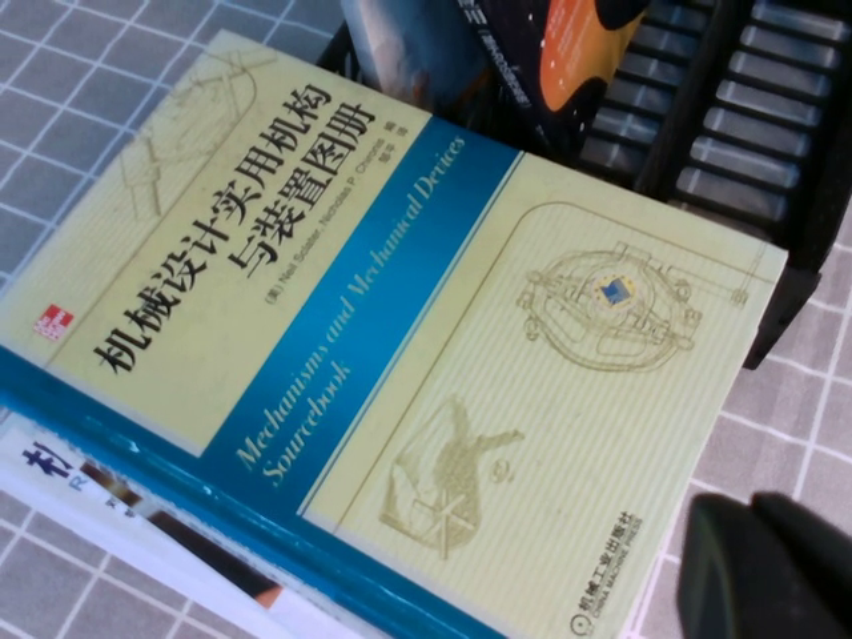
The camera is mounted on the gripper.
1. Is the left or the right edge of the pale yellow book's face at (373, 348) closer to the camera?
right
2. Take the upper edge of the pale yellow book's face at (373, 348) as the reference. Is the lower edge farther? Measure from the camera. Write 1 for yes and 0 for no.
0
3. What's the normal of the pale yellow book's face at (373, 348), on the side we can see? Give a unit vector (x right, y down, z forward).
(-0.07, -0.44, -0.90)
